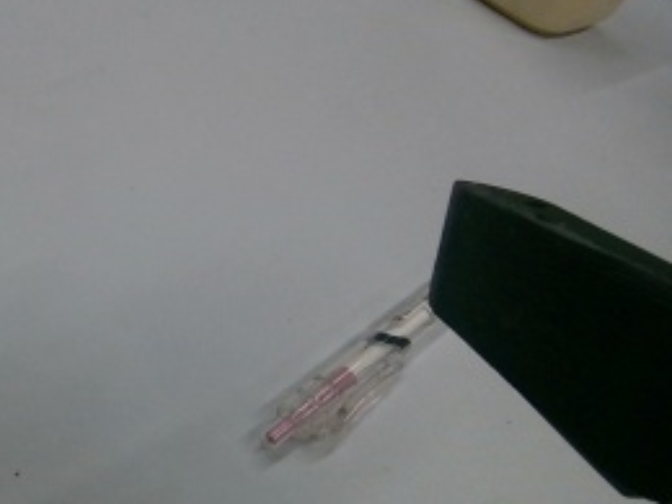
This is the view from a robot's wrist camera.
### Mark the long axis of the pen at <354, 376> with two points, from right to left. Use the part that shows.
<436, 298> and <272, 452>

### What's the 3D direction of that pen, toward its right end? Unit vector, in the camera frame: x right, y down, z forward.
[0.56, -0.42, 0.71]

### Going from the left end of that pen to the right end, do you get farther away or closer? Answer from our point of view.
Farther away.

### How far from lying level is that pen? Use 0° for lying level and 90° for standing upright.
1 degree.

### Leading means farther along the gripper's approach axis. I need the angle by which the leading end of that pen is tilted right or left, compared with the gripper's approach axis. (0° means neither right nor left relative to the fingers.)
Right by 53 degrees.

